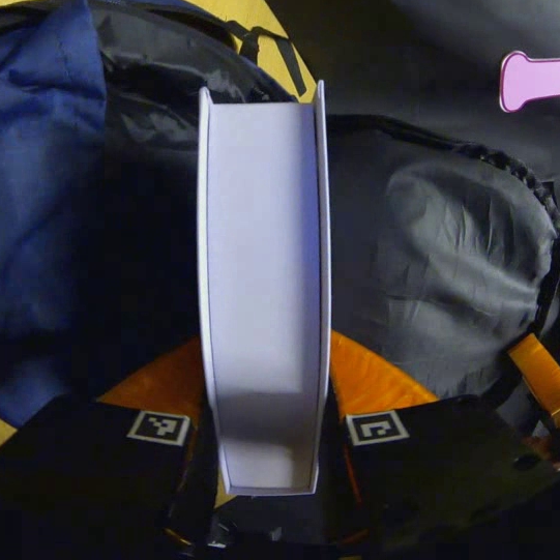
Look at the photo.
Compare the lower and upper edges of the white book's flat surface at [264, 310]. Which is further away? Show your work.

Normal (right, down, forward): x=0.02, y=0.18, z=-0.98
Result: lower

